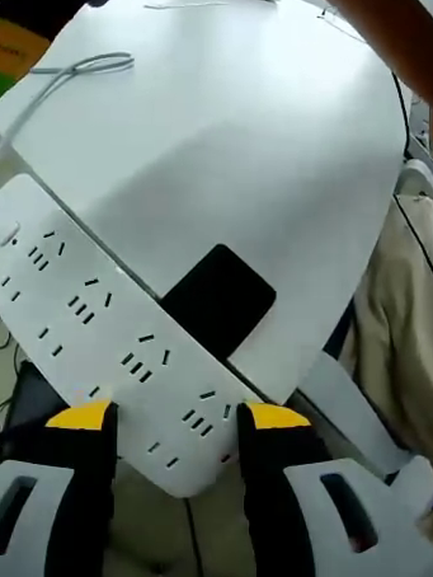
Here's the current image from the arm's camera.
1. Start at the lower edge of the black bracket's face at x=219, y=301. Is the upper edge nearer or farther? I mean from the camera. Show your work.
Normal (right, down, forward): (0.21, -0.26, -0.94)
Result: Farther.
